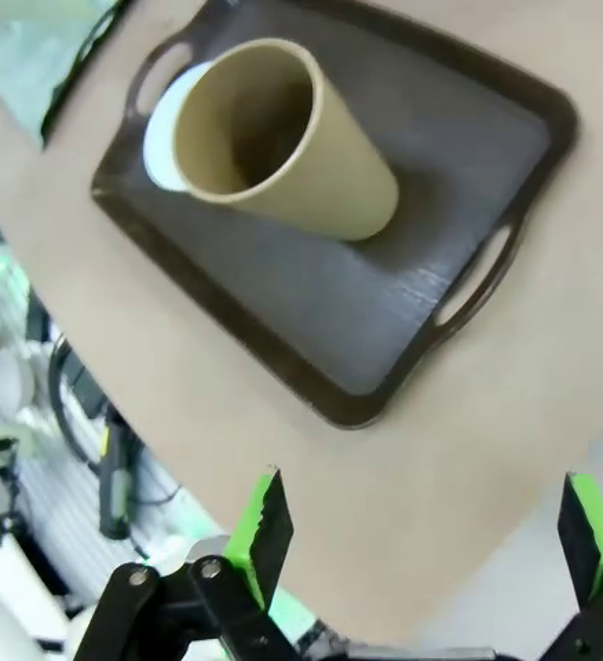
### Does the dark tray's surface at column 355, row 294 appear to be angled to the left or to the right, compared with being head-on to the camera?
left

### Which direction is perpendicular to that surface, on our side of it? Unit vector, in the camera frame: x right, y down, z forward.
x=-0.47, y=-0.02, z=-0.88

